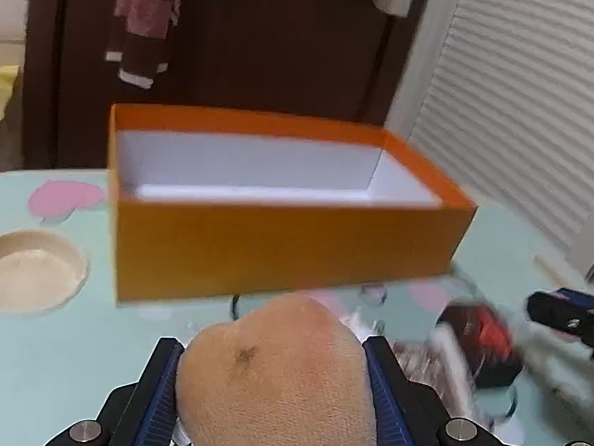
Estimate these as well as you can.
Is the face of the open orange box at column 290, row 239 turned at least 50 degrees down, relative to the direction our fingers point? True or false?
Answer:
False.
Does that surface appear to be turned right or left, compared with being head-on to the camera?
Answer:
Right.
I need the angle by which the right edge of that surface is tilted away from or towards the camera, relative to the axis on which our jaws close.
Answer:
17 degrees away from the camera.
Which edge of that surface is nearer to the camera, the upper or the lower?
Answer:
The upper edge.
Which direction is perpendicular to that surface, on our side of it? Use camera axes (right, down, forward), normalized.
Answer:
[0.35, 0.61, -0.71]
